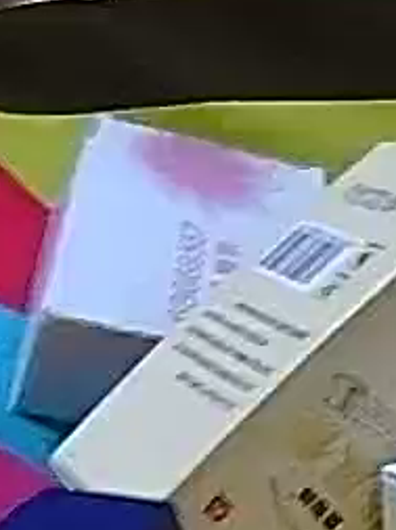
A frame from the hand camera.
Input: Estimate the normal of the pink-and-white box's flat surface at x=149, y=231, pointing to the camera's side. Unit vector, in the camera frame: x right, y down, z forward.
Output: (0.26, -0.76, -0.60)
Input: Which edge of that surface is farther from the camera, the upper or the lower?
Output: The upper edge.
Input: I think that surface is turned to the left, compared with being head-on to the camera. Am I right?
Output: No.
